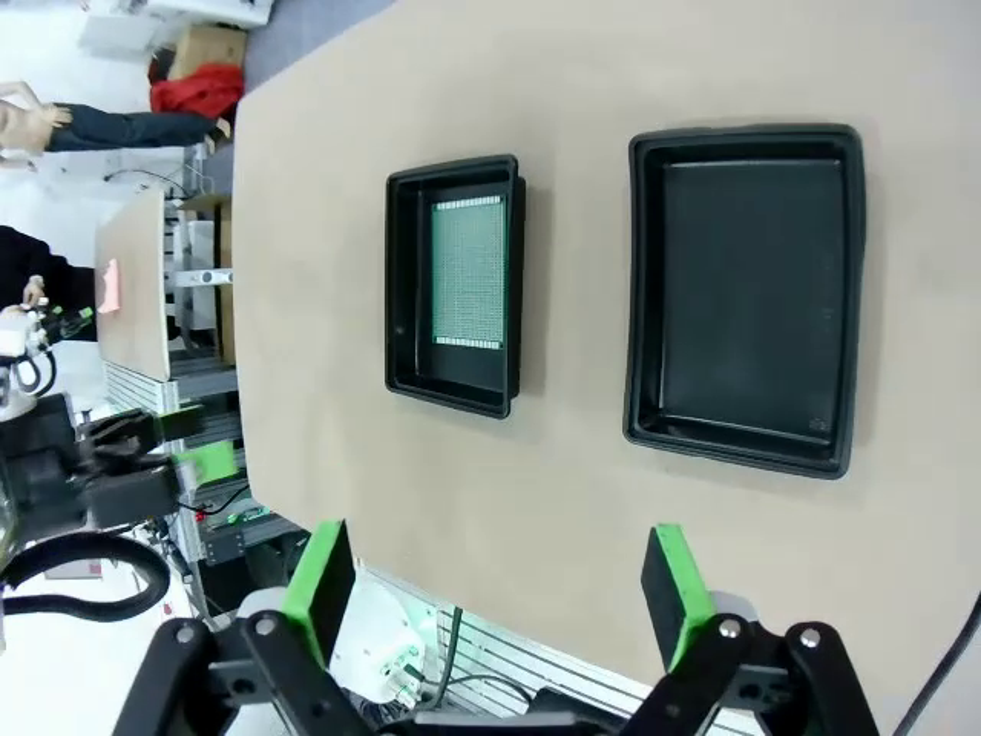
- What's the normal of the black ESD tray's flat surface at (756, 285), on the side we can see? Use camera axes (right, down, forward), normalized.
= (-0.63, 0.11, -0.77)
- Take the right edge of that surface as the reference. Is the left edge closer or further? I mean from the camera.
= further
